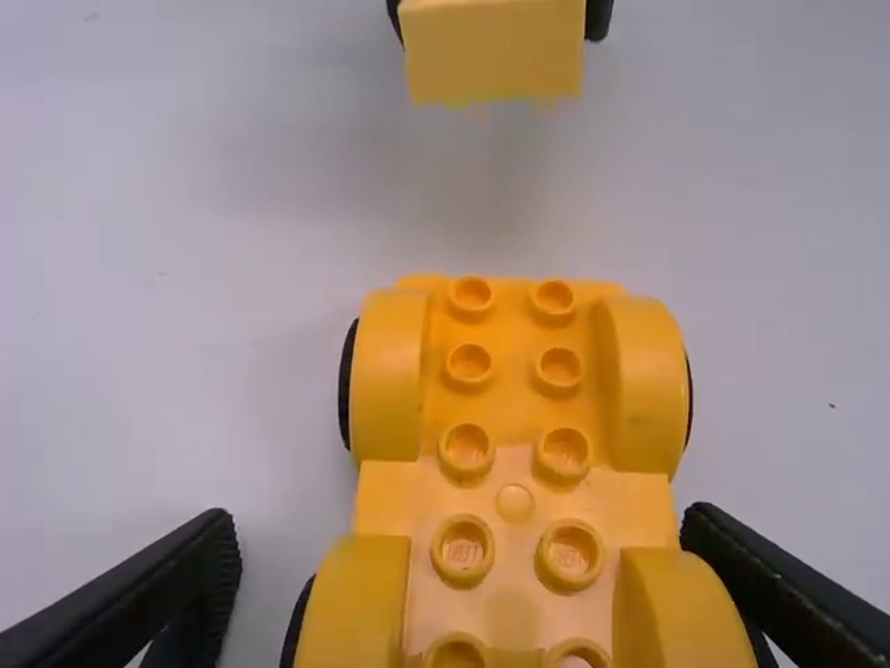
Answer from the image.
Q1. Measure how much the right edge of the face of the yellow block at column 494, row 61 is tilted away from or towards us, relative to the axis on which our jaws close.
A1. 6° towards.

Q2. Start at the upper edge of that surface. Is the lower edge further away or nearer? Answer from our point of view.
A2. Further away.

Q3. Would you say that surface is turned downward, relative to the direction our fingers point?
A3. Yes.

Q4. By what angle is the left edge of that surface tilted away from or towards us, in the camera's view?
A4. 4° away.

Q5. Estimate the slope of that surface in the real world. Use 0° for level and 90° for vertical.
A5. 87°.

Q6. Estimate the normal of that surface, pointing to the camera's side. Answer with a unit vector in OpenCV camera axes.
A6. (-0.12, 0.78, -0.62)

